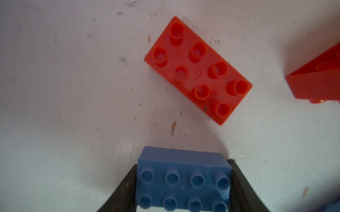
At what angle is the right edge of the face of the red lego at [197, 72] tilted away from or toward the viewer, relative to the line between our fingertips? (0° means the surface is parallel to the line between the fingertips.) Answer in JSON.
{"direction": "toward", "degrees": 1}
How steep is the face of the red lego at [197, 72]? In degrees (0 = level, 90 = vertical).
0°
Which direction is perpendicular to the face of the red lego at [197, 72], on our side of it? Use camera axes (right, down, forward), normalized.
[-0.01, 0.10, -0.99]
